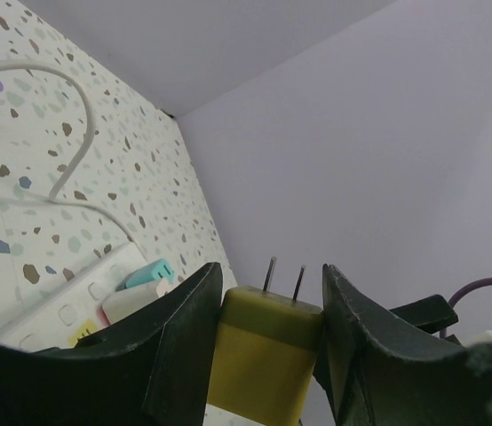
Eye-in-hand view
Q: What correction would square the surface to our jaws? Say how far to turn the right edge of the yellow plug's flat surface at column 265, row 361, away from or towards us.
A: turn it 6° away from us
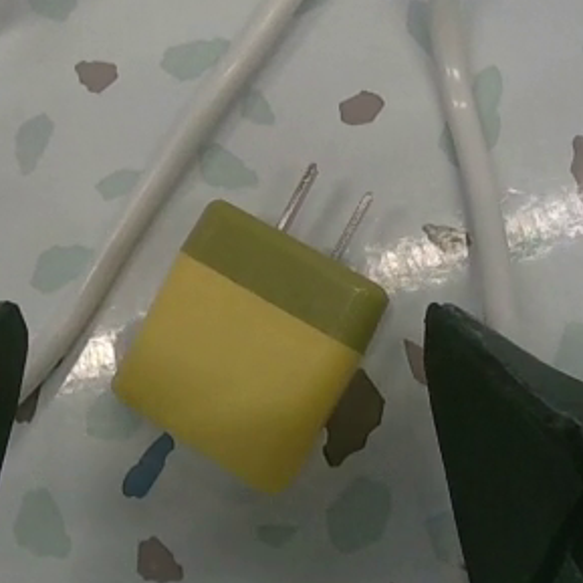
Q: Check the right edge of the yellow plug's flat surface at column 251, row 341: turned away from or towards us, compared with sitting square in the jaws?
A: towards us
